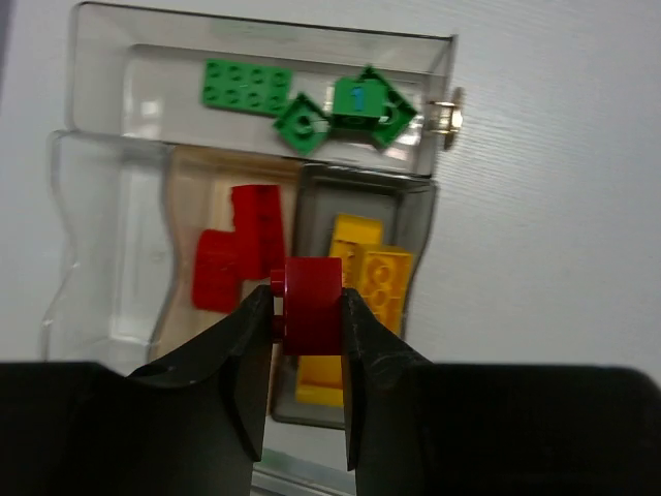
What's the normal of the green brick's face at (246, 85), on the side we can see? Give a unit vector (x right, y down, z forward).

[-0.06, 0.15, -0.99]

